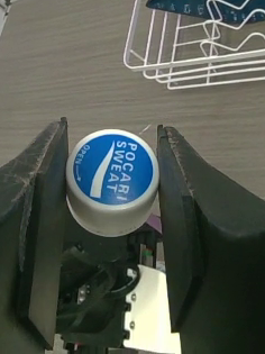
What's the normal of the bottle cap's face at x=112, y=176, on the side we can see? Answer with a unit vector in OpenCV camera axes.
[0.16, -0.48, -0.87]
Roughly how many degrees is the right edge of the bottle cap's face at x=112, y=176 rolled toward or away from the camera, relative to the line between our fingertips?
8 degrees away.
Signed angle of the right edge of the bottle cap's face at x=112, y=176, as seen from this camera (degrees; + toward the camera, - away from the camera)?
-8
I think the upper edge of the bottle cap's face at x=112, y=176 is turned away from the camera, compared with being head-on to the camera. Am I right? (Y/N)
Y
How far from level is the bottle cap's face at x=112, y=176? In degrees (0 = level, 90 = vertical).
42 degrees.
